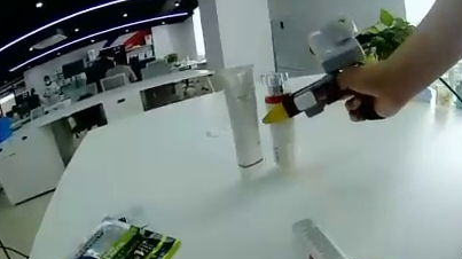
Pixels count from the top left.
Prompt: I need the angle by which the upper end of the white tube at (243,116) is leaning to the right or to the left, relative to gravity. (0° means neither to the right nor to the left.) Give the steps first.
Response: Ends: upper (234,67); lower (252,166)
Axis, lower to upper (right, down, forward): [-0.19, -0.94, -0.29]
Up: [-0.15, -0.93, -0.33]
Result: 2 degrees left.

